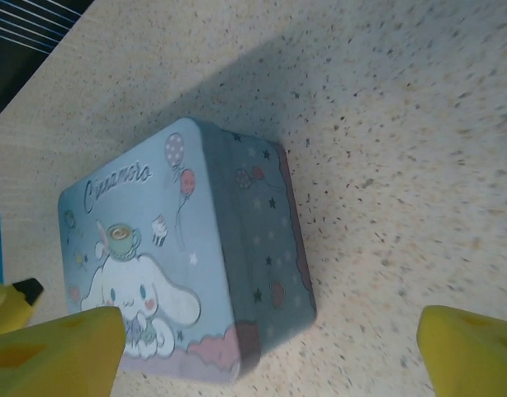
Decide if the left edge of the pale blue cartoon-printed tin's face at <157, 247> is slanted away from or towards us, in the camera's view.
Away from us
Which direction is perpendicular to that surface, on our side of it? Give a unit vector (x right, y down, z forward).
x=-0.63, y=-0.01, z=-0.78
